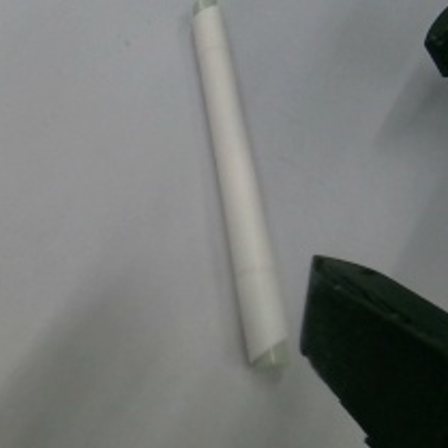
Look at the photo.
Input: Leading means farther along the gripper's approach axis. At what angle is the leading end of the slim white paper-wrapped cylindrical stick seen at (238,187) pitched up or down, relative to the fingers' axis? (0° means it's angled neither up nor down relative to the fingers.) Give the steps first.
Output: Ends: upper (201,0); lower (272,365)
Axis, lower to upper (right, down, forward): x=-0.16, y=-0.91, z=0.39
Fingers: x=-0.28, y=-0.23, z=0.93
Result: up by 52°
